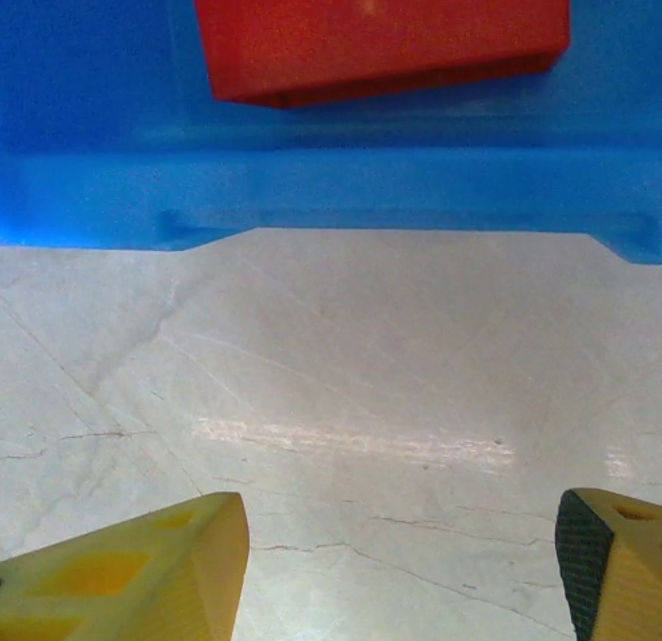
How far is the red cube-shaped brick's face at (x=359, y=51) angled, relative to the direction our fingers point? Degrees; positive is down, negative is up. -5
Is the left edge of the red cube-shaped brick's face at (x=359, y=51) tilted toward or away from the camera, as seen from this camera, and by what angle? 13 degrees away
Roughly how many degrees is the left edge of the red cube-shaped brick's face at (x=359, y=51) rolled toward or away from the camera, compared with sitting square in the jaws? 10 degrees away
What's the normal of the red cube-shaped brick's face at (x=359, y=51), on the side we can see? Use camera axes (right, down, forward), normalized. (-0.28, 0.36, -0.89)
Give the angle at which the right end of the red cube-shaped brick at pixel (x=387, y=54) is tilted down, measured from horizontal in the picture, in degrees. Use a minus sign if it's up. -5
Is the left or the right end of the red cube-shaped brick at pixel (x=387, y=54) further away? Left
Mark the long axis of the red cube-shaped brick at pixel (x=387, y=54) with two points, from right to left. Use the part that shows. (x=568, y=39) and (x=208, y=70)
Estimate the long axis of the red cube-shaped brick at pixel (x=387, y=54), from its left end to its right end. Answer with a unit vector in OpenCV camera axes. (0.96, 0.00, -0.28)
